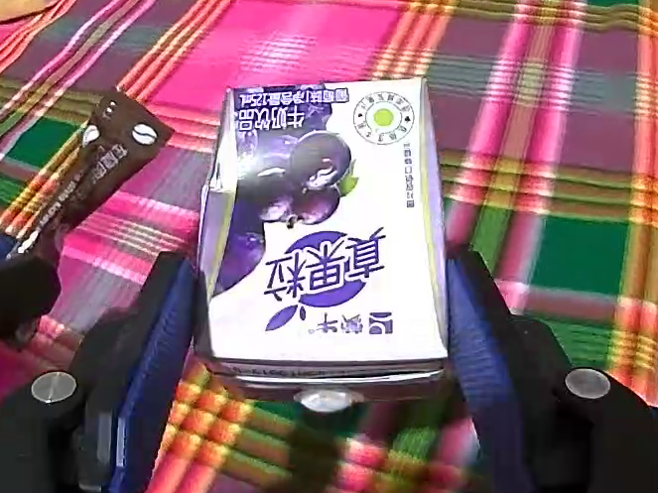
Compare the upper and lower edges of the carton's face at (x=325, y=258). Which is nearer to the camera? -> Lower.
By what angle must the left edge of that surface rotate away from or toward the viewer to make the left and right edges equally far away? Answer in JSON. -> {"turn": "toward", "degrees": 7}
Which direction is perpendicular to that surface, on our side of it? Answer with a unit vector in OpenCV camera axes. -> (-0.11, -0.43, -0.89)
